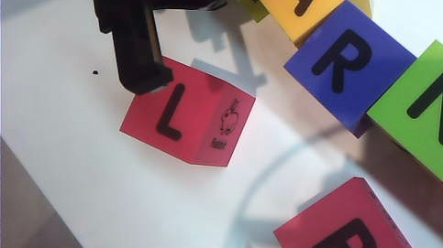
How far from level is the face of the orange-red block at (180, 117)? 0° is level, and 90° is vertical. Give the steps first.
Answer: Normal (right, down, forward): [-0.40, -0.12, -0.91]
Up: [-0.41, -0.13, -0.90]
Result: 1 degree
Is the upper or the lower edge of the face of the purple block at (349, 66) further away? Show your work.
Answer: Normal (right, down, forward): [-0.42, -0.12, -0.90]
Result: The upper edge
